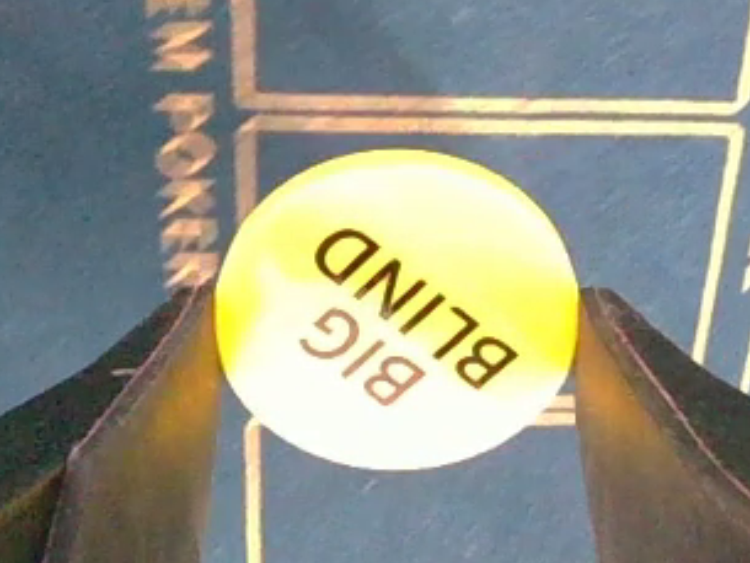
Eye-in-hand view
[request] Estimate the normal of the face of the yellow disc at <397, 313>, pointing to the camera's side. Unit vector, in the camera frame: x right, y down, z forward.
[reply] (-0.01, 0.48, -0.88)
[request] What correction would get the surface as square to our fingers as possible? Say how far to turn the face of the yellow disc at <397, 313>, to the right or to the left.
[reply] Turn it 2° left
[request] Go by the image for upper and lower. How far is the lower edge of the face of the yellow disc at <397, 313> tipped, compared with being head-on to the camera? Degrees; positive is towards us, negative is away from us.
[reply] -30
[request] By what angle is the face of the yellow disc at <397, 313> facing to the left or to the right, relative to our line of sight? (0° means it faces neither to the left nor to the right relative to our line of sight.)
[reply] 0°
